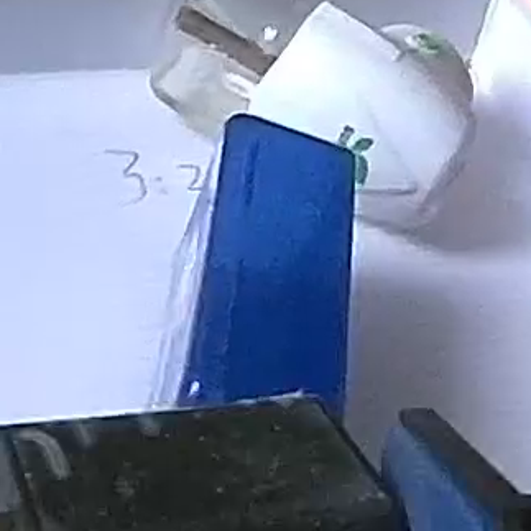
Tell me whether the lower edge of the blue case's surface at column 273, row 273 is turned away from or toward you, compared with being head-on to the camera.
toward me

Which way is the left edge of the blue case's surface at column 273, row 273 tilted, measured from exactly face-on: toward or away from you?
toward me

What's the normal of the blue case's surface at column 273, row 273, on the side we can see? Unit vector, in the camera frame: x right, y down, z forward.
(0.33, -0.61, -0.72)

